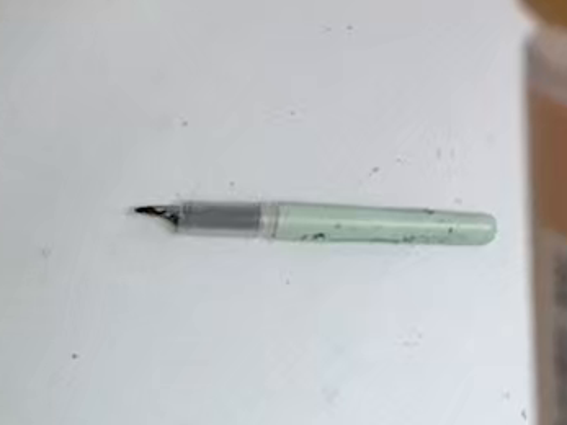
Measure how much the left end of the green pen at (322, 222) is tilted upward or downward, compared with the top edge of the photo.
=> 3° upward.
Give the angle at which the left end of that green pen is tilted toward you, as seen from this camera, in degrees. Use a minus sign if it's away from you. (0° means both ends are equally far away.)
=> 7
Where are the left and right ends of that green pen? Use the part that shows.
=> (135, 214) and (496, 230)
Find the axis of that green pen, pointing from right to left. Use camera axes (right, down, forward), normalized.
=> x=-0.99, y=-0.08, z=-0.09
